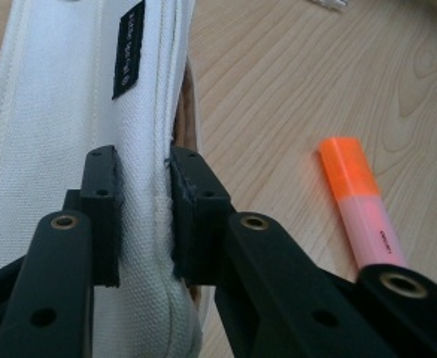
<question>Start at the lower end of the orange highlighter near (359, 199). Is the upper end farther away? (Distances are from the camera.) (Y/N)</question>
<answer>Y</answer>
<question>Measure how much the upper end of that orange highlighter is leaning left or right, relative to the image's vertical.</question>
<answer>Left by 20 degrees</answer>
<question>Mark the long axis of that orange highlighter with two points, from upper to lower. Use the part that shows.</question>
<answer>(336, 136) and (384, 268)</answer>
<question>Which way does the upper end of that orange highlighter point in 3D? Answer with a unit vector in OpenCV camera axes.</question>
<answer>(-0.16, -0.92, 0.37)</answer>
